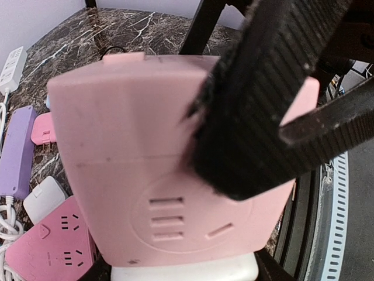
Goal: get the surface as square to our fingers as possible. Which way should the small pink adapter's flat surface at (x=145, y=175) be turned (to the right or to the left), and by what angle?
turn it 5 degrees left

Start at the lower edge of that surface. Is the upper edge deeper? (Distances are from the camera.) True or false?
false

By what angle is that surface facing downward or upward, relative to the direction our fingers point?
3 degrees down

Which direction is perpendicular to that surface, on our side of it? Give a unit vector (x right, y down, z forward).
[0.11, 0.44, -0.89]

